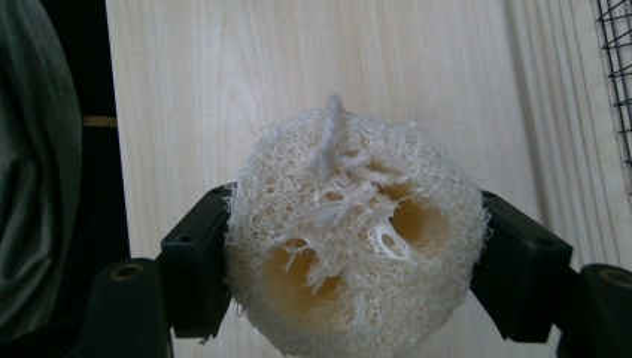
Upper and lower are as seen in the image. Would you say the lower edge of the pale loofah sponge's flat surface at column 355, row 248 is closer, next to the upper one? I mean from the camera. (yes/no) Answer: No.
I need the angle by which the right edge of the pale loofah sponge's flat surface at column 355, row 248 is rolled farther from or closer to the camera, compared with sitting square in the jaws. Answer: Closer by 3 deg.
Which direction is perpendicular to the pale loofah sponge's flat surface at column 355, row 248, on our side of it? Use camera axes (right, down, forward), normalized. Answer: x=-0.05, y=0.15, z=-0.99
